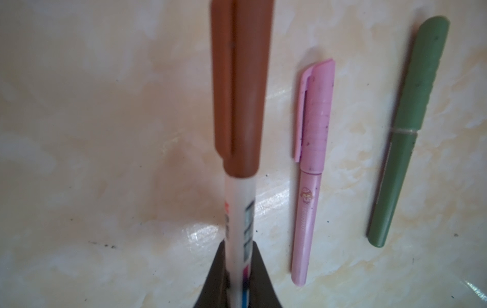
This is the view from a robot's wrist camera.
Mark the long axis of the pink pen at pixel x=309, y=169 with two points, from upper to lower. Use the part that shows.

x=319, y=60 and x=298, y=286

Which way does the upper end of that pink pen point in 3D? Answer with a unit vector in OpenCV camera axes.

x=0.00, y=-0.97, z=-0.26

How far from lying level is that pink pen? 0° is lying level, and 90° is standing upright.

0 degrees

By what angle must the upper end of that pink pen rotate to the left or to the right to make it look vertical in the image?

turn it 5 degrees left

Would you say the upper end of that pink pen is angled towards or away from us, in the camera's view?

towards

